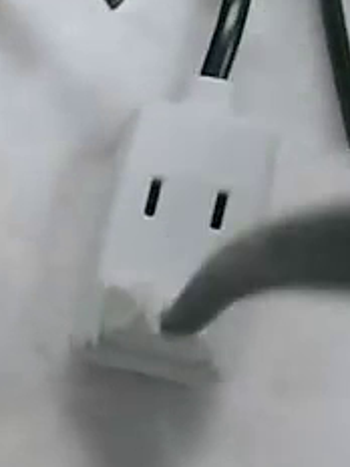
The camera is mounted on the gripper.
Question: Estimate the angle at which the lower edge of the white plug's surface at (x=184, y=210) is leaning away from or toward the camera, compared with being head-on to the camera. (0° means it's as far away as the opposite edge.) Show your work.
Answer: Normal (right, down, forward): (0.16, -0.10, -0.98)
Result: toward by 7 degrees

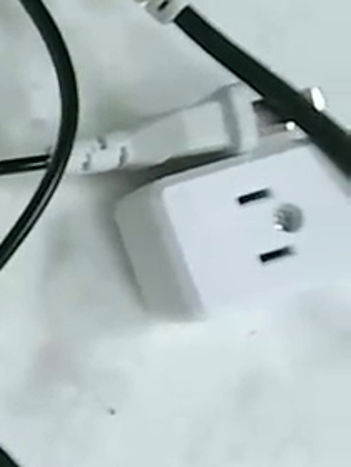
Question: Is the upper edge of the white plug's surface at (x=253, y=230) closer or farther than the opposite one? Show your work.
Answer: Normal (right, down, forward): (0.40, -0.29, -0.87)
Result: farther

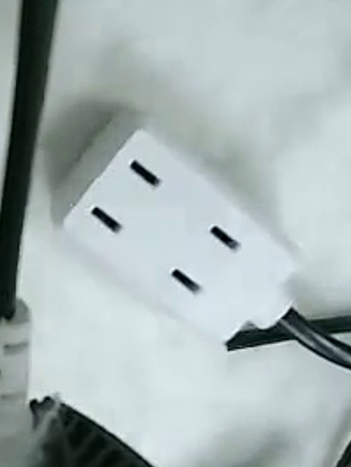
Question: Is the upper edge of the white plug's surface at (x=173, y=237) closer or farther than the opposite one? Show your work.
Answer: Normal (right, down, forward): (0.21, 0.21, -0.95)
Result: closer

